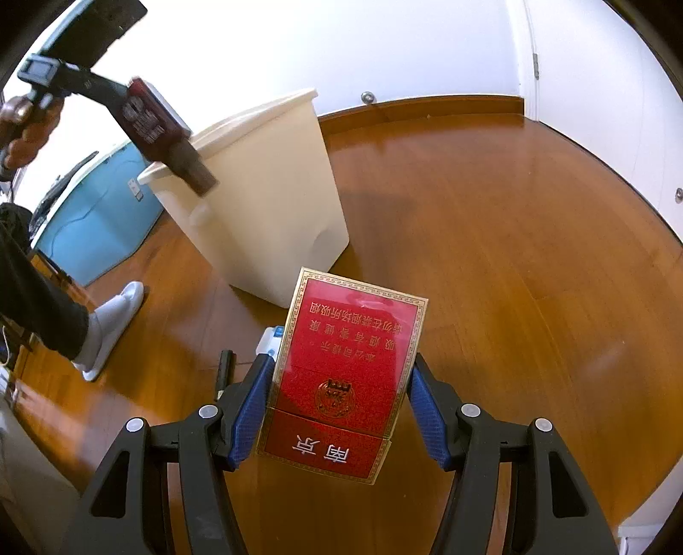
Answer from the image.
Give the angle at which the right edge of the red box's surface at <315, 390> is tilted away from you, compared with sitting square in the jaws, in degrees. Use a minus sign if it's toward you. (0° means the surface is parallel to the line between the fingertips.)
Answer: -4
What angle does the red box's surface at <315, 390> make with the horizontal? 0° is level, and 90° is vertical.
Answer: 29 deg.
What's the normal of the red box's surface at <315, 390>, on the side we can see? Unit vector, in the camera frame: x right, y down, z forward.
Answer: (-0.05, -0.27, -0.96)
